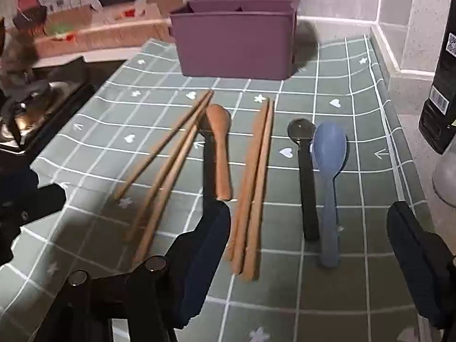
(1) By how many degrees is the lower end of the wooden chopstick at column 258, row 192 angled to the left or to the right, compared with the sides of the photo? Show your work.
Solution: Ends: lower column 248, row 280; upper column 272, row 105
Result: 8° to the left
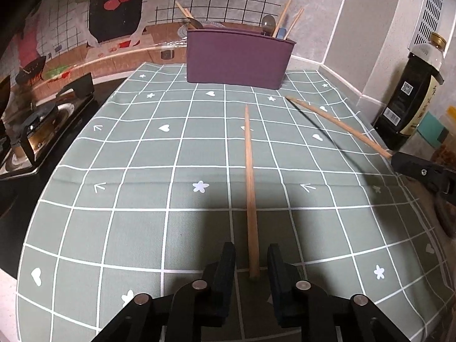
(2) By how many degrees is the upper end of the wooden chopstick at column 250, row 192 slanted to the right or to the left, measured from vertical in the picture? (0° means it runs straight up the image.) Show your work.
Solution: Ends: upper column 246, row 104; lower column 255, row 279
Result: 3° to the left
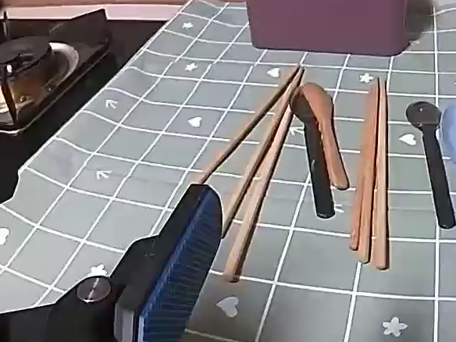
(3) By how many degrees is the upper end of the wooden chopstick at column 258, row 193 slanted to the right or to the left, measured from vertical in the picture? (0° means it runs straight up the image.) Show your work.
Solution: Ends: upper column 290, row 105; lower column 228, row 280
Result: 20° to the right
